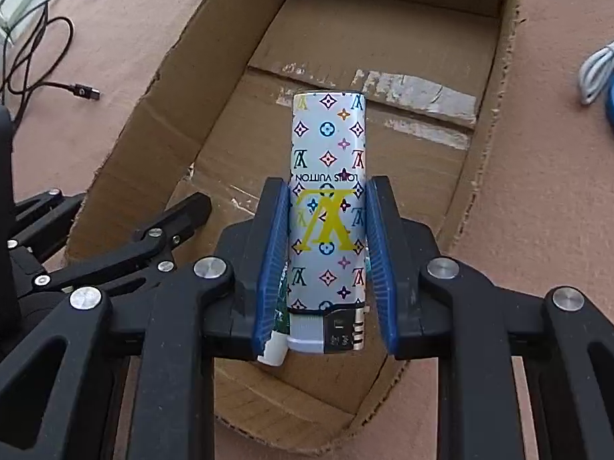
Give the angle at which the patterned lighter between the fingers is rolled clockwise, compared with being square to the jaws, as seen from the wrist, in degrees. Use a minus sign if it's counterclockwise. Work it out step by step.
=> Ends: upper (330, 92); lower (325, 352)
Axis, lower to upper (right, down, forward): x=0.03, y=-1.00, z=-0.01
Fingers: x=0.04, y=-0.58, z=0.82
Result: 1
